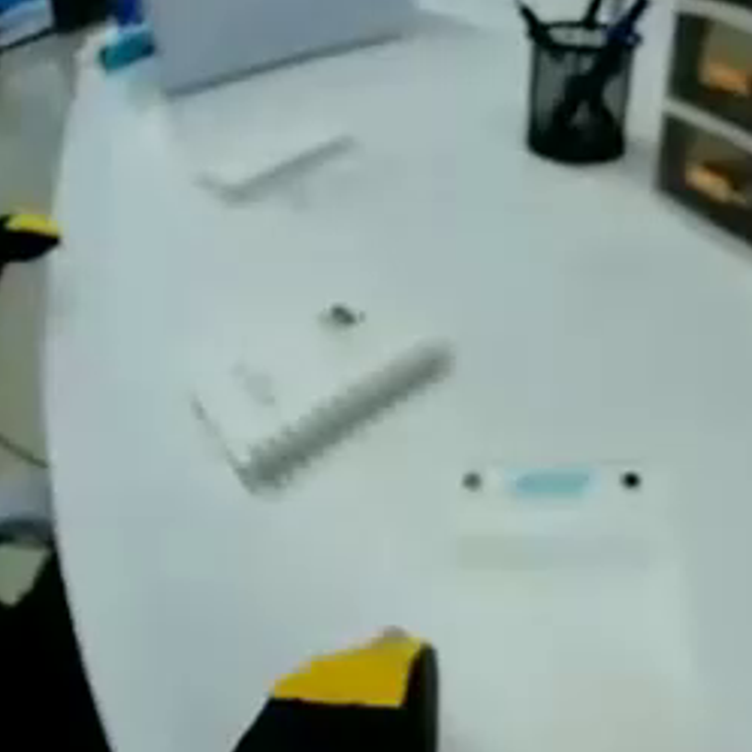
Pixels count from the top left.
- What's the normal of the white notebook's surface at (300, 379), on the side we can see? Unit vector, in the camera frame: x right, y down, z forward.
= (-0.20, -0.72, -0.66)
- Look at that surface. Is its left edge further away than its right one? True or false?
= True
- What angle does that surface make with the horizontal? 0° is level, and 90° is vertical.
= 2°
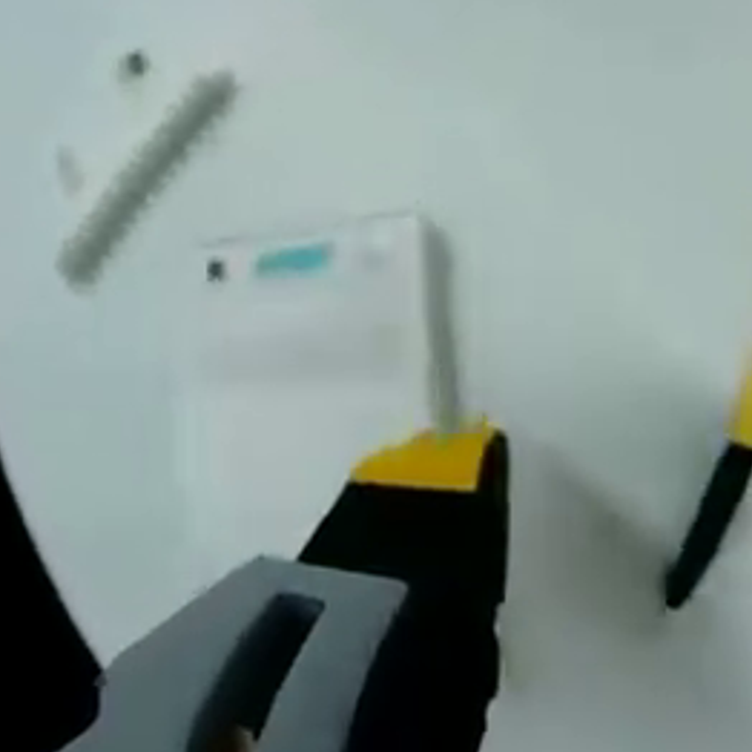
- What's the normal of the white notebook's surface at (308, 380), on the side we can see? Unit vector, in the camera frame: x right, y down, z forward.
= (-0.39, -0.09, -0.92)
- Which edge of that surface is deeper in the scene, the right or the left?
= Left
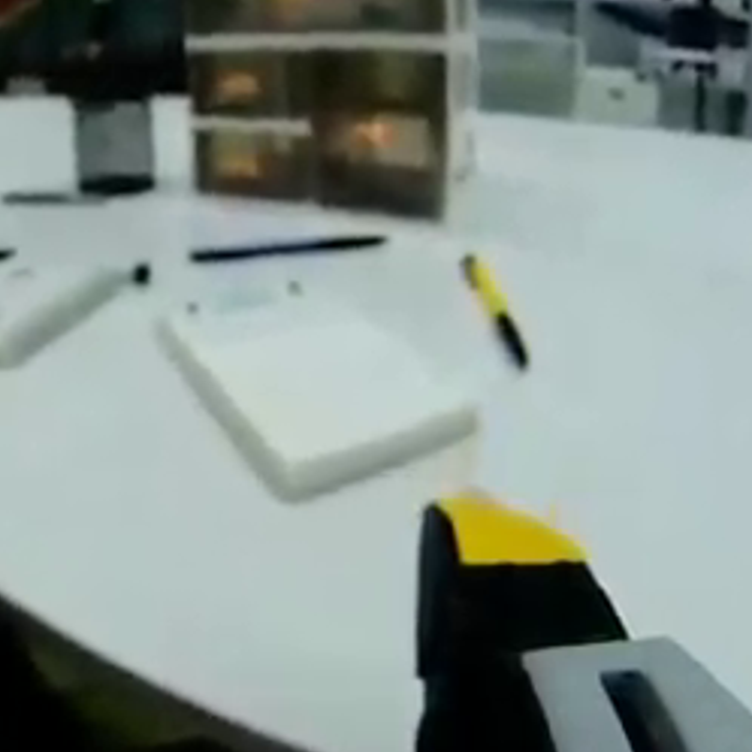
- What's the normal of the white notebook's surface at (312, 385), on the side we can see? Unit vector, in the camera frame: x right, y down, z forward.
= (0.08, -0.86, -0.51)
